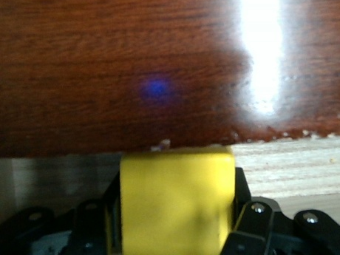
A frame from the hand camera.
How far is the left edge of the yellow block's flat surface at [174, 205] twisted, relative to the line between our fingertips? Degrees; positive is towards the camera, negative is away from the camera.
2
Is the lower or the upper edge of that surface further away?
The lower edge.
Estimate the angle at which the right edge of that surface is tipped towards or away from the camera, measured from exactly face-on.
Towards the camera by 3 deg.
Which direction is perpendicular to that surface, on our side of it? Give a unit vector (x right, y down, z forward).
x=-0.07, y=0.20, z=-0.98
